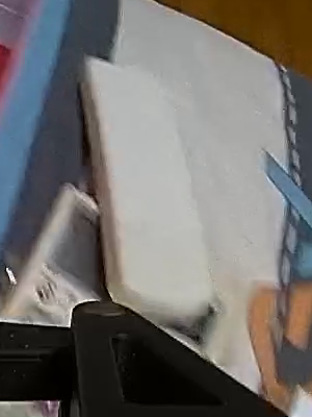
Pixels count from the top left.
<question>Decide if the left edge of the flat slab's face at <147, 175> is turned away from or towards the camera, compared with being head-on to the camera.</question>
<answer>towards</answer>
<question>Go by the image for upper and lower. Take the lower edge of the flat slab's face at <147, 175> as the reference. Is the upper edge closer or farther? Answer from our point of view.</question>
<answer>farther</answer>
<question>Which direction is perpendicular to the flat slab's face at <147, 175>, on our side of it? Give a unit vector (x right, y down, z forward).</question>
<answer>x=0.48, y=-0.55, z=-0.68</answer>
